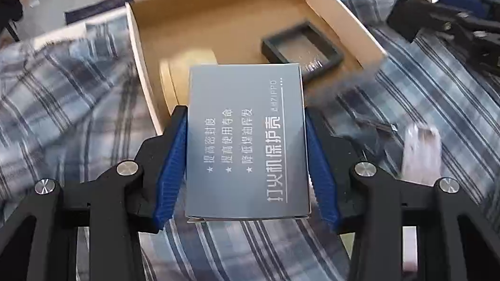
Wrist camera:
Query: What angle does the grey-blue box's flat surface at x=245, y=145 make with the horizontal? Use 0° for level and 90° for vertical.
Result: 18 degrees
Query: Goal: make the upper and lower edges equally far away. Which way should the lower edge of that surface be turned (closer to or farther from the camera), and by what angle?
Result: turn it farther from the camera by 8 degrees
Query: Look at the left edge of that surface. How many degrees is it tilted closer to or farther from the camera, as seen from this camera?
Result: farther from the camera by 3 degrees
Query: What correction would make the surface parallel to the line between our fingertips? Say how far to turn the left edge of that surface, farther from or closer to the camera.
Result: turn it closer to the camera by 3 degrees
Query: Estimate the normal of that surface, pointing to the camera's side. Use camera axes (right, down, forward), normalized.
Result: [-0.03, -0.15, -0.99]
